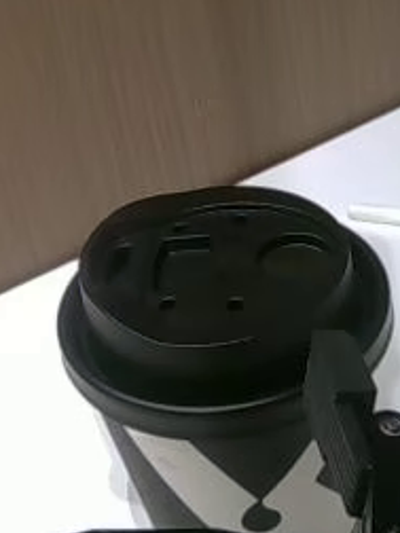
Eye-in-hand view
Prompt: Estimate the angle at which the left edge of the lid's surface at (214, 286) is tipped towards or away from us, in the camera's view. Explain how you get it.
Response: Normal (right, down, forward): x=-0.09, y=-0.79, z=-0.61
Result: away from us by 7 degrees

